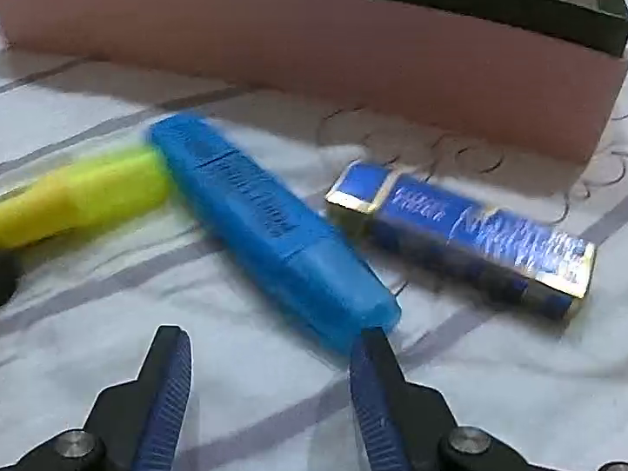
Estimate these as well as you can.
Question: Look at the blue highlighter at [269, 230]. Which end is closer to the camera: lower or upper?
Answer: The lower end

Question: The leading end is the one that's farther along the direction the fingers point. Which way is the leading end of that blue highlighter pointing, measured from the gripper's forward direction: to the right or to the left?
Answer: Left

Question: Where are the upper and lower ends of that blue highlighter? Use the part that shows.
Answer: [161, 117] and [378, 343]

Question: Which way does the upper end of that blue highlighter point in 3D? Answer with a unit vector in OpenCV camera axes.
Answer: [-0.63, -0.61, 0.48]

